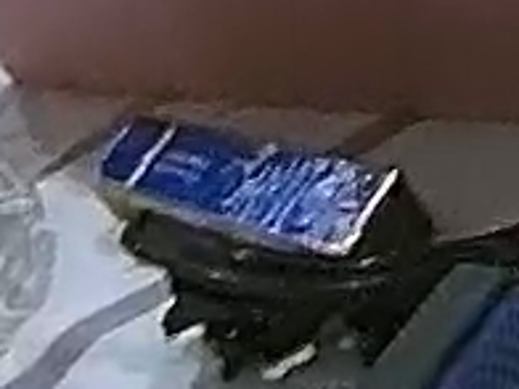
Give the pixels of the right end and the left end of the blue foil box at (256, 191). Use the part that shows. (417, 227) and (98, 150)
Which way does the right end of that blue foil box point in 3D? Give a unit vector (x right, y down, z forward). (0.64, 0.13, -0.76)
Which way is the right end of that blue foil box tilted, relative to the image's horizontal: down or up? Down.
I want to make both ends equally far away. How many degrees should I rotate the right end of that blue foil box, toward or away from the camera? Turn it away from the camera by 50 degrees.
